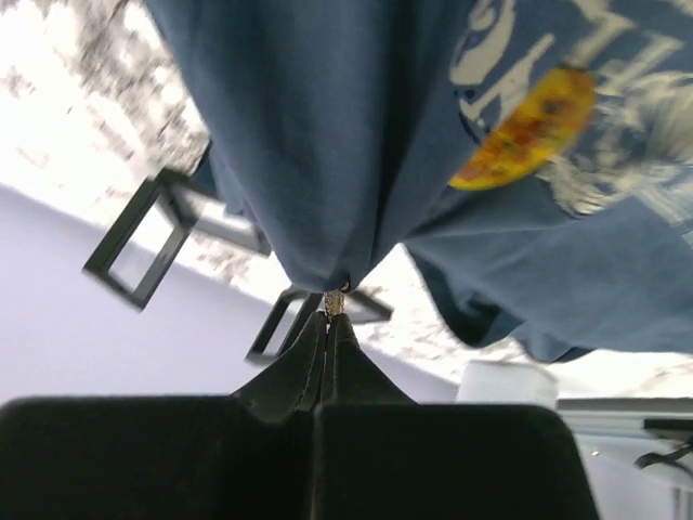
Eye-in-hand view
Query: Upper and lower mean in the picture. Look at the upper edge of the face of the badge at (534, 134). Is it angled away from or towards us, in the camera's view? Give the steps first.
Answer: Normal (right, down, forward): [0.00, 0.87, -0.50]
Result: Towards us.
